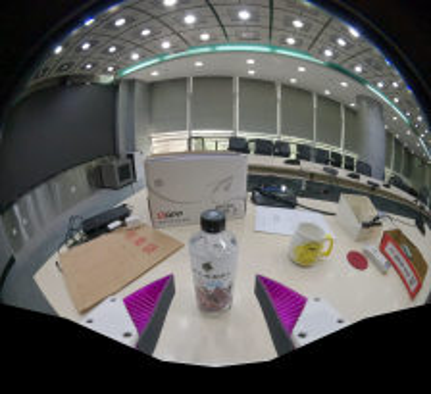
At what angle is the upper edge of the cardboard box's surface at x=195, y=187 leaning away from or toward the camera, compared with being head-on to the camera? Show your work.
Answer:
Normal (right, down, forward): x=0.24, y=0.34, z=-0.91
Result: Toward by 17°.
